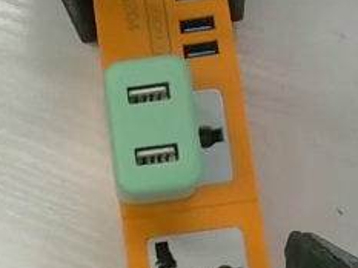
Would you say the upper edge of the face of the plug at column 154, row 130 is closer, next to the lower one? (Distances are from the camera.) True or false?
false
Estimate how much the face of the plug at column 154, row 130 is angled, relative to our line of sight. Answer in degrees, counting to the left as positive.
-2
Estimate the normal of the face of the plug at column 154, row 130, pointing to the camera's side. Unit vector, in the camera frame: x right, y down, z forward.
[0.07, -0.15, -0.99]
